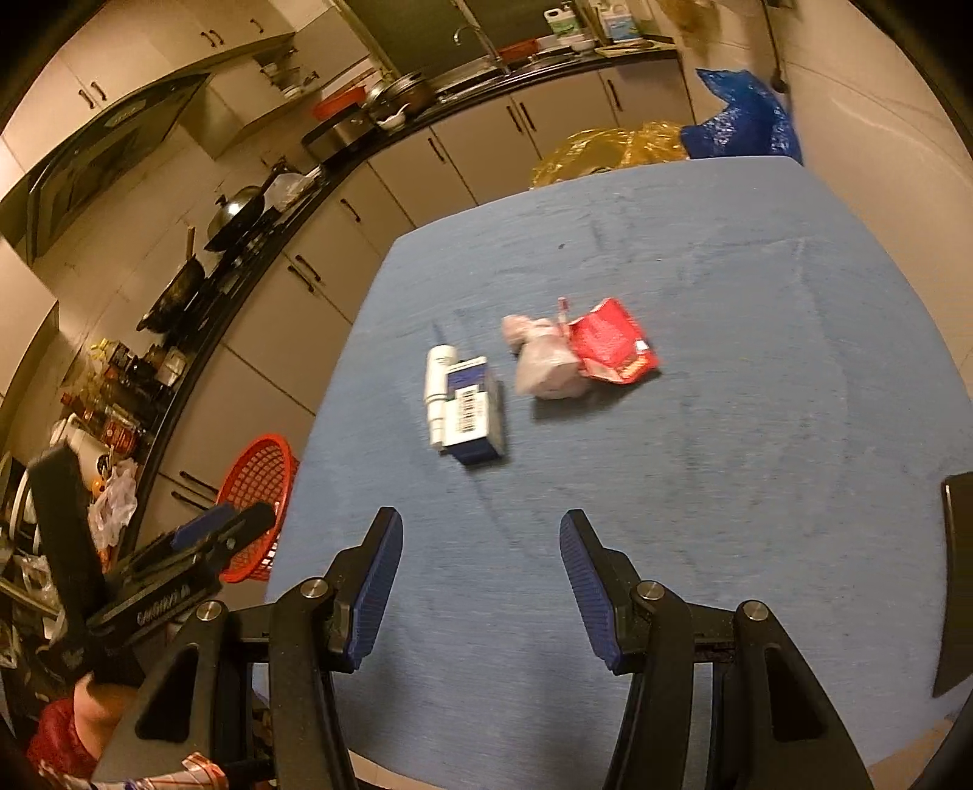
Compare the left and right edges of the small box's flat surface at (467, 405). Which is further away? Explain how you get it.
Normal (right, down, forward): x=-0.38, y=-0.54, z=-0.75
Result: the left edge
